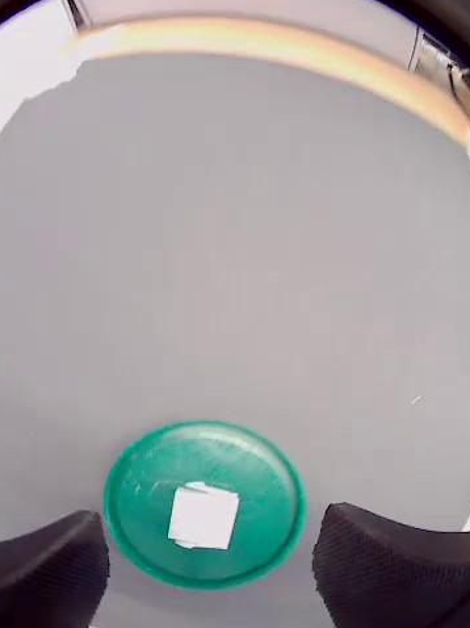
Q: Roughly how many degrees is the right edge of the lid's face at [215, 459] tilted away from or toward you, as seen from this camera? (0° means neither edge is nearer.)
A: toward by 3 deg
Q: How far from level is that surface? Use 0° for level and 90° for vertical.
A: 1 deg
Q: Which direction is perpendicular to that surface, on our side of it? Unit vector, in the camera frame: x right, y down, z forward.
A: x=-0.01, y=-0.21, z=-0.98
